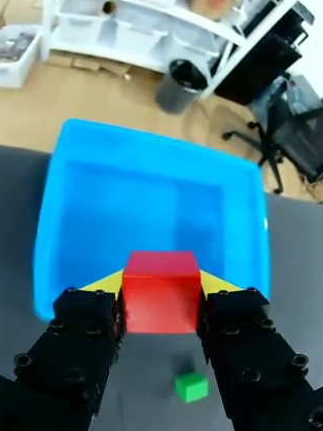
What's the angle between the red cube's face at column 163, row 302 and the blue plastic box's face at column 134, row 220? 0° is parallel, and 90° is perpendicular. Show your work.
Normal (right, down, forward): x=0.03, y=0.07, z=-1.00
Other normal: x=0.39, y=-0.16, z=-0.91
Result: 25 degrees

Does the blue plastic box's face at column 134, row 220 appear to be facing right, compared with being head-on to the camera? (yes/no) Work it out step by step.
Normal (right, down, forward): x=0.39, y=-0.16, z=-0.91
Result: Yes

